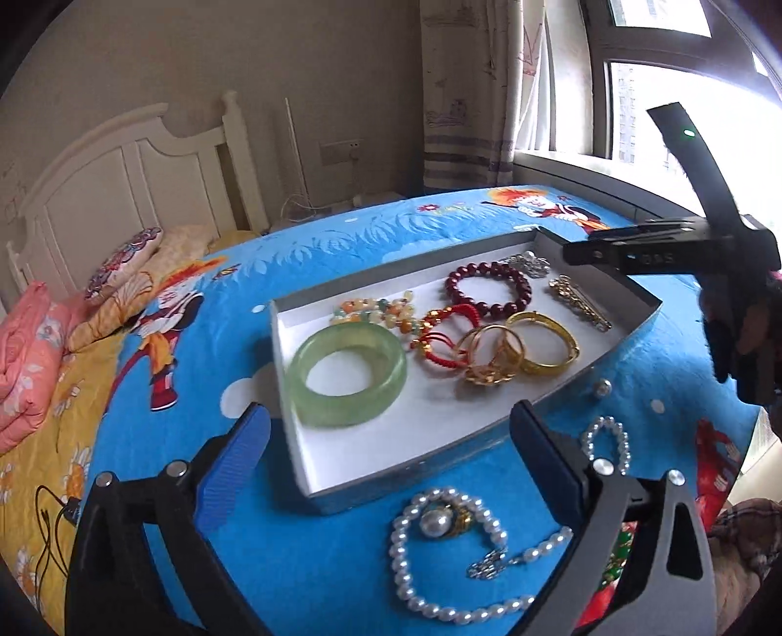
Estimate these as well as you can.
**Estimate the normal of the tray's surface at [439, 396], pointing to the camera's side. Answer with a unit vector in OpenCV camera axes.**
x=-0.10, y=-0.78, z=-0.62

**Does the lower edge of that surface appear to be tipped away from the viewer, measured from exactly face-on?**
Nope.

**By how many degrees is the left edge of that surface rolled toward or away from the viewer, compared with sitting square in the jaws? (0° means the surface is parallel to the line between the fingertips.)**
7° away from the viewer.

